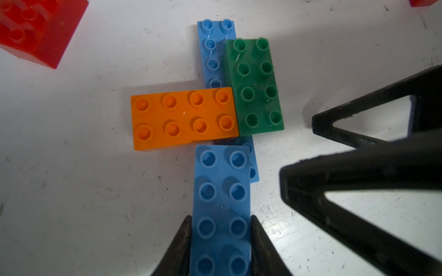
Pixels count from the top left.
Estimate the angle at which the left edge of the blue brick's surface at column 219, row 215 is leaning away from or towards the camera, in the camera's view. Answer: towards by 4°
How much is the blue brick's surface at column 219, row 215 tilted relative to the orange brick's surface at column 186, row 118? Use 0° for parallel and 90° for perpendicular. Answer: 8°
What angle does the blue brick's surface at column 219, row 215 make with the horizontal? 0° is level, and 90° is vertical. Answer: 6°
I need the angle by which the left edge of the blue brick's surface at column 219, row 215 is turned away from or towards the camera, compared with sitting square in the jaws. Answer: towards by 4°
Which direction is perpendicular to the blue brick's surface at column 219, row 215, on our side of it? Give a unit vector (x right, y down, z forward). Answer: x=0.07, y=-0.20, z=-0.98
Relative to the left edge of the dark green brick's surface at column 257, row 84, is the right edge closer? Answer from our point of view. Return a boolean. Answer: false
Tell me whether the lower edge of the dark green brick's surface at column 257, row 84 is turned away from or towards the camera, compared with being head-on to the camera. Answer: towards
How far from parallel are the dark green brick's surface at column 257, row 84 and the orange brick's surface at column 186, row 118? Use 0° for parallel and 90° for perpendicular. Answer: 3°
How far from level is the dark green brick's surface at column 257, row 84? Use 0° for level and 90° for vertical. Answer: 1°
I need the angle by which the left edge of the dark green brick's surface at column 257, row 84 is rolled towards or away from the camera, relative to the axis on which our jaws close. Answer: towards by 9°
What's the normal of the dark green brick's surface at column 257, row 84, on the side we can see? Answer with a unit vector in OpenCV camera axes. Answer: x=0.15, y=-0.13, z=-0.98
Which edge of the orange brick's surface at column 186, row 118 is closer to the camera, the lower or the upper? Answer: lower
